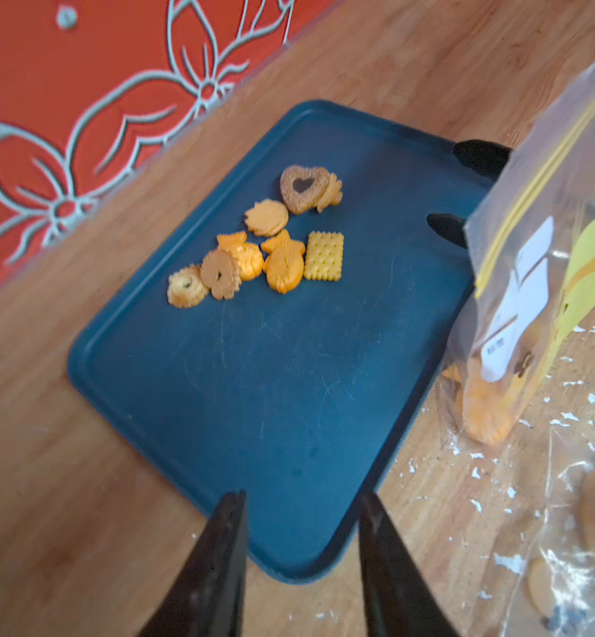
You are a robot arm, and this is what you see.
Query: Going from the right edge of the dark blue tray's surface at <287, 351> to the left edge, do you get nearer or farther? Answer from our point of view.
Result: Farther.
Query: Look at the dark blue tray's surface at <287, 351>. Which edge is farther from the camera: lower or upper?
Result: Upper.
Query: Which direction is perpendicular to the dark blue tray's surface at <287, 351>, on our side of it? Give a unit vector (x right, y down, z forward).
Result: [-0.14, -0.46, -0.88]
